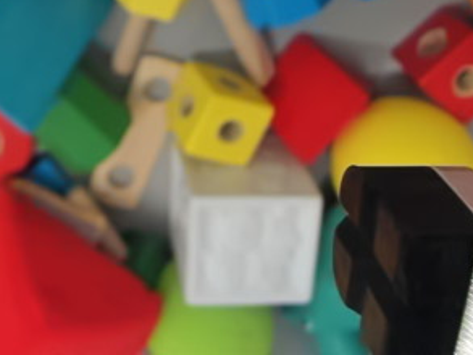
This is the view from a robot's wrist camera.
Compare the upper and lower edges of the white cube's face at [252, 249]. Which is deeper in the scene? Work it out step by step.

Normal (right, down, forward): (0.20, 0.55, -0.81)
Result: Lower

